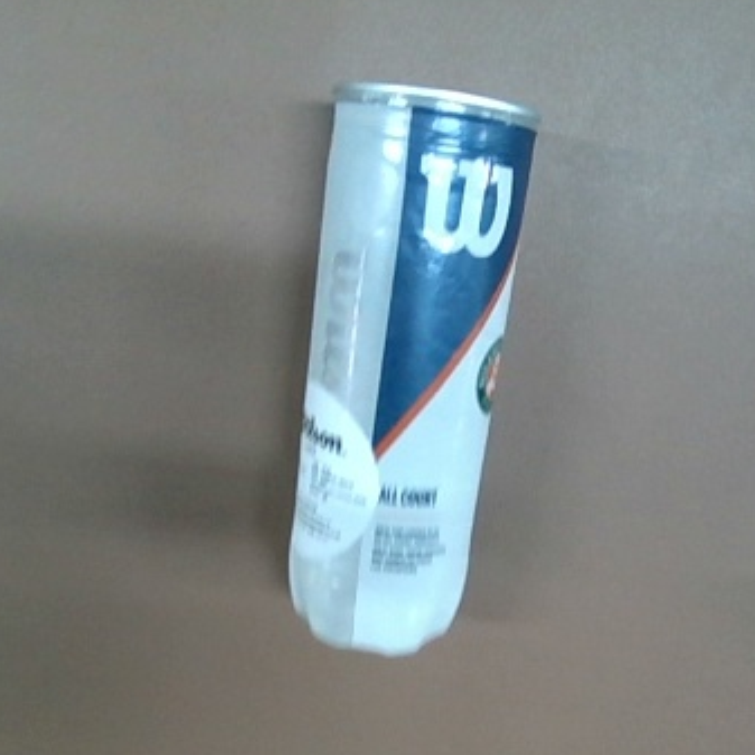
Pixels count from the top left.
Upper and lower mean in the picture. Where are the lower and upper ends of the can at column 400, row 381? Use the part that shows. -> column 364, row 651 and column 440, row 89
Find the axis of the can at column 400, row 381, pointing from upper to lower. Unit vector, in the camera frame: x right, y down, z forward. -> x=-0.13, y=0.97, z=0.21
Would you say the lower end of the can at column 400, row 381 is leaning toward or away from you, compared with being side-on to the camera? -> Away.
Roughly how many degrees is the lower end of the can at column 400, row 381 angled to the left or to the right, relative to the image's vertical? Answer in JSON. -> {"direction": "left", "degrees": 8}
